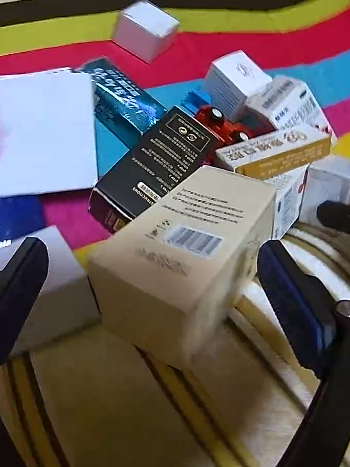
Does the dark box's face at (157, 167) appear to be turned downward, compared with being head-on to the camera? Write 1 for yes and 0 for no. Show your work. Normal (right, down, forward): x=0.35, y=-0.26, z=-0.90
Result: 0
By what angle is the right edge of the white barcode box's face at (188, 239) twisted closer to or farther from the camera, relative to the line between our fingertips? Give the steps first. Normal (right, down, forward): x=0.04, y=-0.72, z=-0.69
Line between the fingertips: x=1.00, y=-0.01, z=0.09
Result: 1° closer to the camera.
